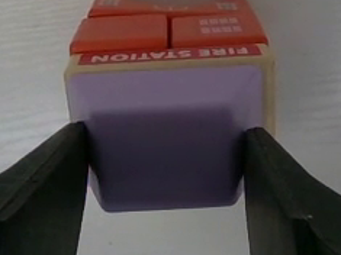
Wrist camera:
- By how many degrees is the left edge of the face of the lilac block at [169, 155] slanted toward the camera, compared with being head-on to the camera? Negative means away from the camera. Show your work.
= Normal (right, down, forward): x=-0.05, y=0.35, z=-0.94
Result: -3
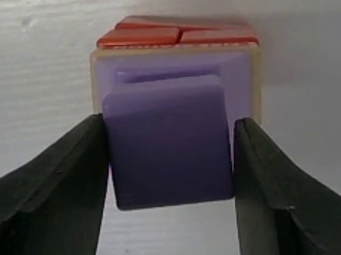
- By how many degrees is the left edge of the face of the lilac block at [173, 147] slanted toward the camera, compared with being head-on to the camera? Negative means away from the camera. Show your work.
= Normal (right, down, forward): x=0.00, y=0.21, z=-0.98
Result: 0
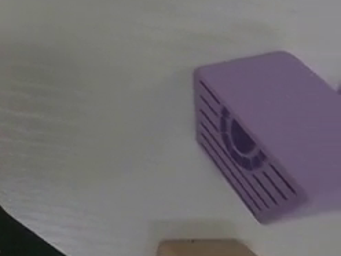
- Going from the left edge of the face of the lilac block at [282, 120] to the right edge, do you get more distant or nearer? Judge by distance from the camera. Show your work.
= Normal (right, down, forward): x=0.16, y=-0.71, z=-0.69
Result: More distant
